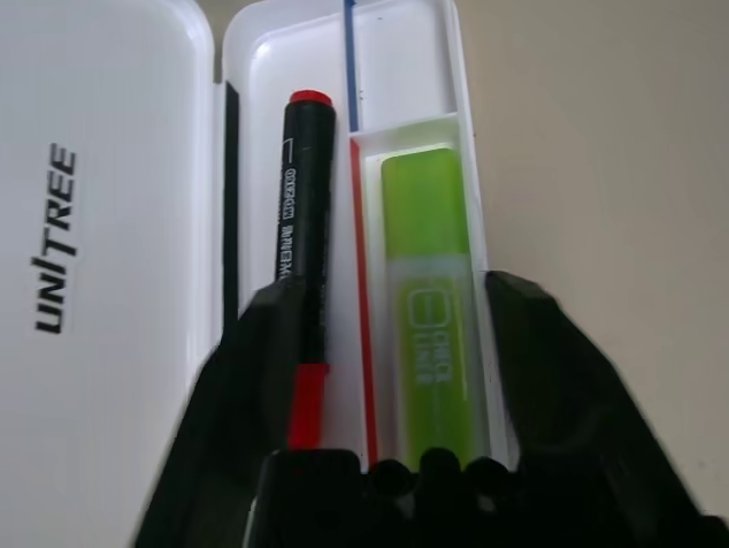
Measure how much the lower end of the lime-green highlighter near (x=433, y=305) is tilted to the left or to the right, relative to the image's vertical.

4 degrees to the right

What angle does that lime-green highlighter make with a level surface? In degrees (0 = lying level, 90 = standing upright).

1 degree

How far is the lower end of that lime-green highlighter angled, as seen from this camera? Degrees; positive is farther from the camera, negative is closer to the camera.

-7

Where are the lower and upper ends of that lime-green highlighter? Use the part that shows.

(x=445, y=467) and (x=421, y=151)

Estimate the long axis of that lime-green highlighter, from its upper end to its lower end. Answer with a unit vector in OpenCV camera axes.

x=0.05, y=0.98, z=-0.19

